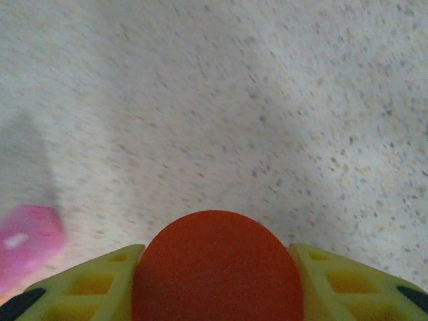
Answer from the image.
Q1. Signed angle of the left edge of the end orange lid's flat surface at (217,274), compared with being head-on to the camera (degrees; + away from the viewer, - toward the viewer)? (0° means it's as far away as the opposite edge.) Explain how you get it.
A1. Normal (right, down, forward): (0.00, -0.58, -0.82)
Result: -1

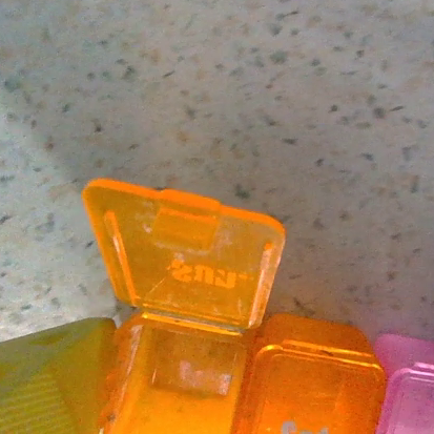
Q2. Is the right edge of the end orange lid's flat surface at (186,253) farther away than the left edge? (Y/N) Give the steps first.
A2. Normal (right, down, forward): (-0.19, 0.37, -0.91)
Result: N

